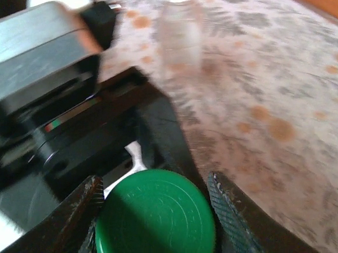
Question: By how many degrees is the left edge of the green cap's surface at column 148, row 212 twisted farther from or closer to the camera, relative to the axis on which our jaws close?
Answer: Closer by 2 deg.

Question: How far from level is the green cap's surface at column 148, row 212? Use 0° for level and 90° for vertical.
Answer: 12 deg.

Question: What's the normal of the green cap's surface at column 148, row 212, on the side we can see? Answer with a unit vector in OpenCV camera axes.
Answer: (0.10, -0.33, -0.94)

